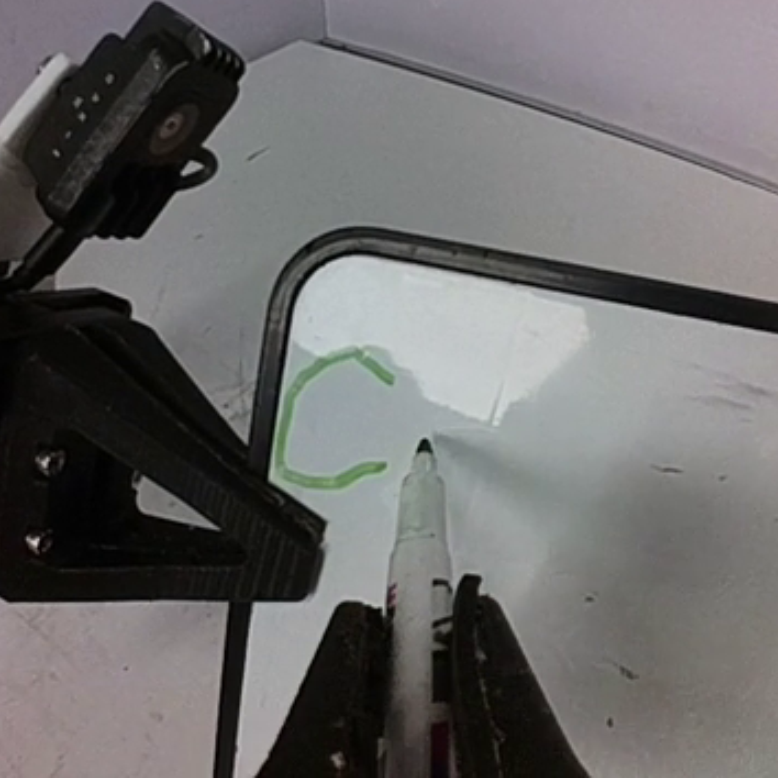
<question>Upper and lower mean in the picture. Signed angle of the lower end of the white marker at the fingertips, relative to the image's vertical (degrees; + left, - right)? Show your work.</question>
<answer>Ends: lower column 415, row 777; upper column 424, row 440
Result: 2</answer>
